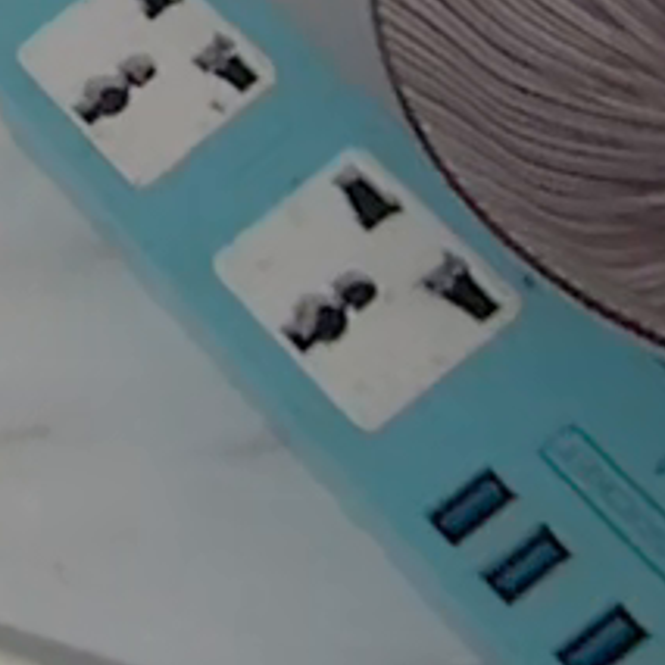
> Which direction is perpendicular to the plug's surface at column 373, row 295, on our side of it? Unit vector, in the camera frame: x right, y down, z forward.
(-0.19, -0.39, -0.90)
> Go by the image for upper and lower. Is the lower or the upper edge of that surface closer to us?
the lower edge
